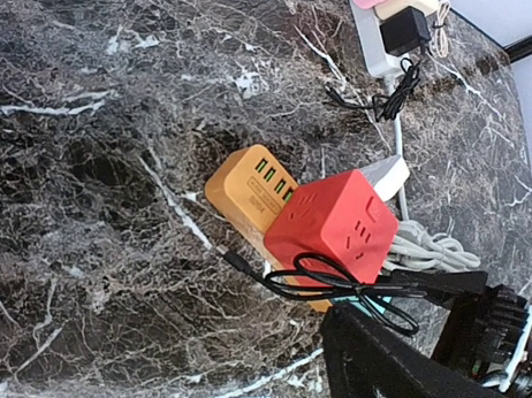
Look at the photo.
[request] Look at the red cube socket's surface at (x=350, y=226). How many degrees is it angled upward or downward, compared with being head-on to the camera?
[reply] Upward by 6 degrees
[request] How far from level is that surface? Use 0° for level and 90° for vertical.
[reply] 1 degree
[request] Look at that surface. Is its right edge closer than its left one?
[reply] No
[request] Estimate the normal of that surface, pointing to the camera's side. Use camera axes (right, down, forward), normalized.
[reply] (0.56, -0.12, -0.82)
